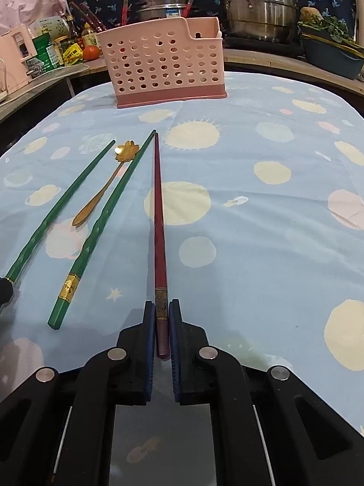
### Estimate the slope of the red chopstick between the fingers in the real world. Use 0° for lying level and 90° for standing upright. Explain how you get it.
Ends: lower (163, 360); upper (156, 132)
Axis, upper to lower (right, down, forward): (0.09, 0.77, -0.63)
Up: (-0.09, -0.58, -0.81)
Result: 3°.

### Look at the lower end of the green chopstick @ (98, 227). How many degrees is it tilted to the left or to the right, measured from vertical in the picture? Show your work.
Ends: lower (52, 328); upper (155, 130)
Result: Left by 27°.

